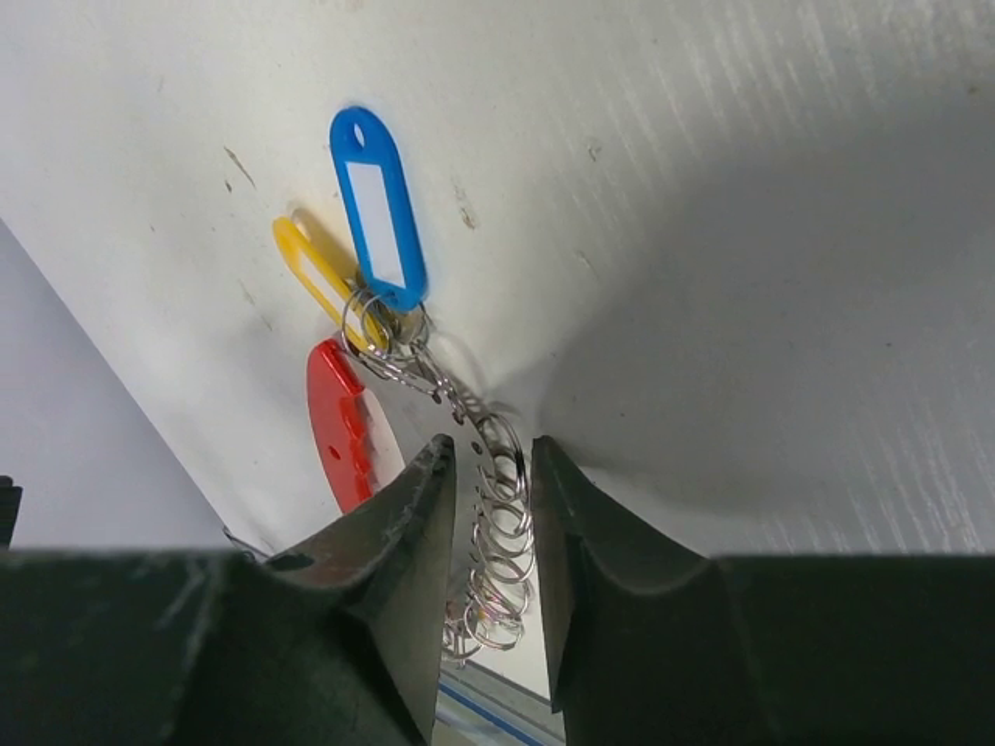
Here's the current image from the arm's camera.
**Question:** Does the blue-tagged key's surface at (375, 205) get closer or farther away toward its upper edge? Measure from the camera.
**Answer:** closer

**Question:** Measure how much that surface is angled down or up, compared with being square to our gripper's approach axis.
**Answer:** up by 10 deg

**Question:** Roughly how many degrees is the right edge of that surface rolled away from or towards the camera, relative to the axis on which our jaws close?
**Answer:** towards by 41 deg

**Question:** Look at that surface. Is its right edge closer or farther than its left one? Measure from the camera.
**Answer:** closer

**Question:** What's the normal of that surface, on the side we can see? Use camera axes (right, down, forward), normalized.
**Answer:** x=-0.67, y=0.48, z=-0.57

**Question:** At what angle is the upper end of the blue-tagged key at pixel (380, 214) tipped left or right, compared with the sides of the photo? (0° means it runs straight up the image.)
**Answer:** left by 13 deg

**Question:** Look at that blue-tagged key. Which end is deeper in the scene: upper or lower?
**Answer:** lower

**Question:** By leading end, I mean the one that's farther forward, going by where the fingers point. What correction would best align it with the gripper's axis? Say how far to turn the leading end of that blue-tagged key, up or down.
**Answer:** turn it down by 73 deg

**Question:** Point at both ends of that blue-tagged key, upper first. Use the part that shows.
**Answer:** (355, 106) and (403, 312)

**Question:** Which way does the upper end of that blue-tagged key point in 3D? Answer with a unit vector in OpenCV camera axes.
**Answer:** x=-0.13, y=-0.83, z=-0.54

